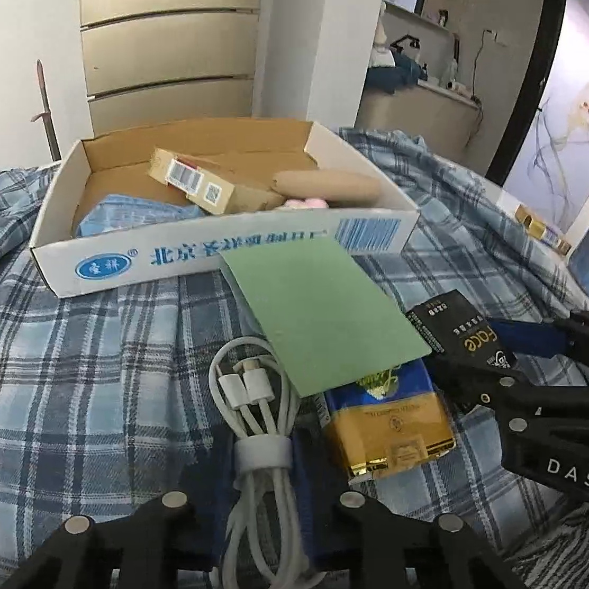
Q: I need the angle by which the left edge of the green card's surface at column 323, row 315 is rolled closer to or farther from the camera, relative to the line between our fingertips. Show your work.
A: Normal (right, down, forward): [0.18, -0.72, -0.67]
Line between the fingertips: [0.99, 0.02, 0.11]
Result: 5° closer.
